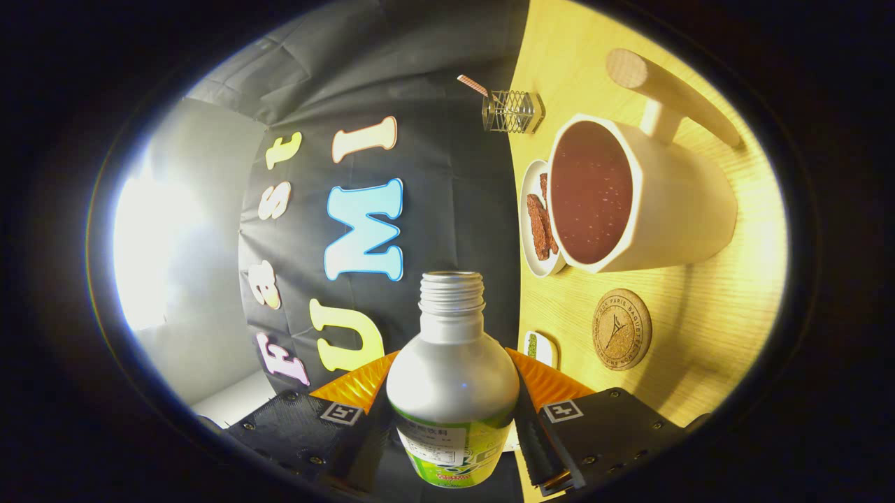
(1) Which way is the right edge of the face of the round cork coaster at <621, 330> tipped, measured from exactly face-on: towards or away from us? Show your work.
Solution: Normal (right, down, forward): (-1.00, -0.02, 0.04)
Result: Towards
